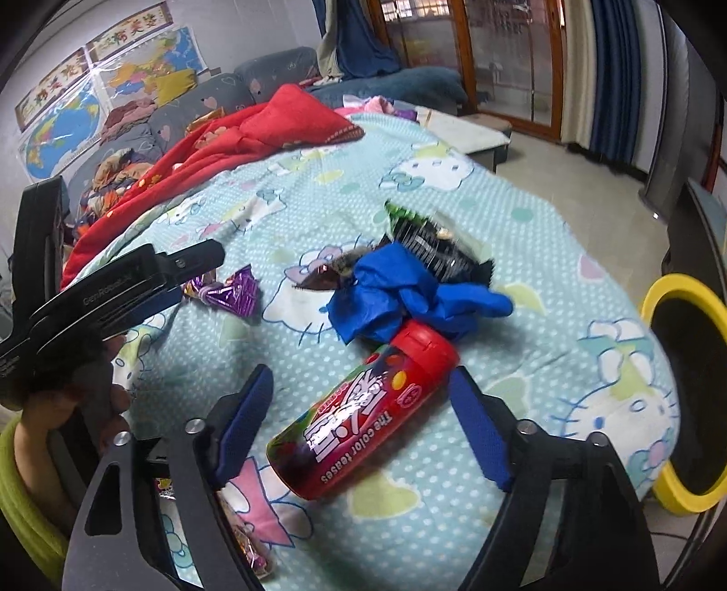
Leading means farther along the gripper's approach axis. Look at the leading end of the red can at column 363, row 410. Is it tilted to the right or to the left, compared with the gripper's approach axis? to the right
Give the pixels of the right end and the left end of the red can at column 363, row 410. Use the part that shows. column 440, row 333 and column 281, row 480
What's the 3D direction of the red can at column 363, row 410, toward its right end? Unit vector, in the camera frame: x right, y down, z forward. (0.72, -0.62, 0.31)
